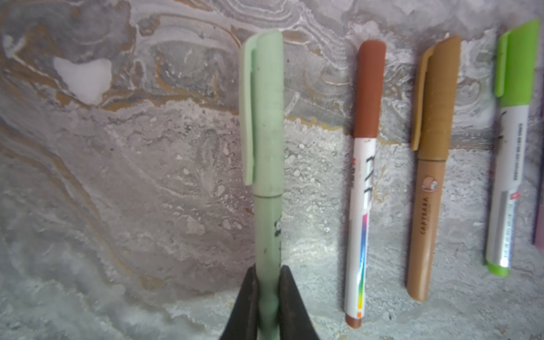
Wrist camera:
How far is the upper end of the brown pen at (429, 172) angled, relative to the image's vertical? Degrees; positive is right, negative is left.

5

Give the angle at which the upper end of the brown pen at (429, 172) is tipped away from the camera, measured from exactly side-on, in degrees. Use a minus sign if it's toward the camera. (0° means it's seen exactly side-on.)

-11

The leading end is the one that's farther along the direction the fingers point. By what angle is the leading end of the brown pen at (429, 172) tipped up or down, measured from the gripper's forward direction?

72 degrees up.

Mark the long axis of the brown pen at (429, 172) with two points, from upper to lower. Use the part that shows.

(440, 39) and (417, 301)

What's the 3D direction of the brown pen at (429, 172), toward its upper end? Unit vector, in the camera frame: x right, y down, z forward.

x=-0.03, y=-0.99, z=-0.16

